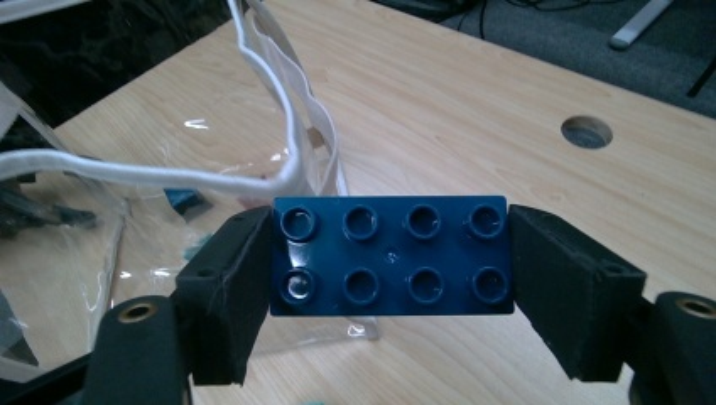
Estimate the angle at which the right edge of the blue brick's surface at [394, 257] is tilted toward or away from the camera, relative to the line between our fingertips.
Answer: 3 deg toward.
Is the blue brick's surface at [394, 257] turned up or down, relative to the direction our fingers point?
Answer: Up.
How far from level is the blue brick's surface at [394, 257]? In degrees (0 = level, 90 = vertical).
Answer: 24 deg.
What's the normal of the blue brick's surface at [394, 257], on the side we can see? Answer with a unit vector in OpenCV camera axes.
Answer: (-0.04, -0.17, -0.98)
